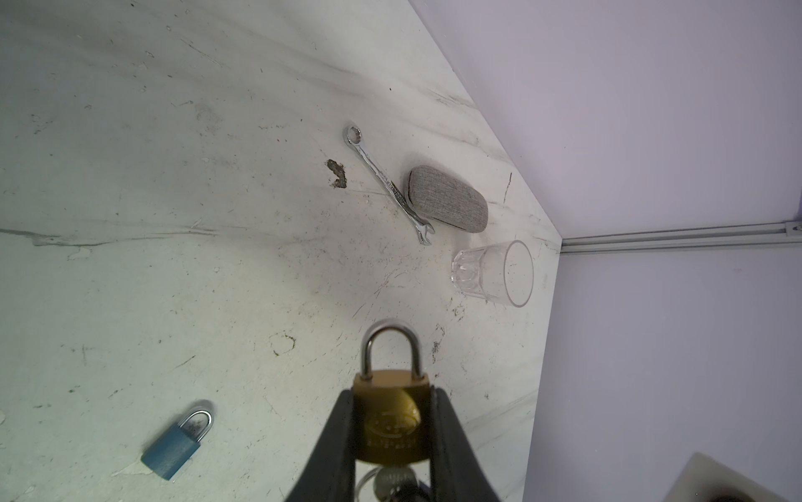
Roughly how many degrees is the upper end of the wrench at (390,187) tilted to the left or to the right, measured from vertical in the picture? 39° left
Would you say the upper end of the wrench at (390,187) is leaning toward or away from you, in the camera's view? toward
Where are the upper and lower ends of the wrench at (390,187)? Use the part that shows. (344,129) and (433,241)
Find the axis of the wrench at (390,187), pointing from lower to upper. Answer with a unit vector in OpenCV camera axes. x=-0.60, y=-0.63, z=-0.50
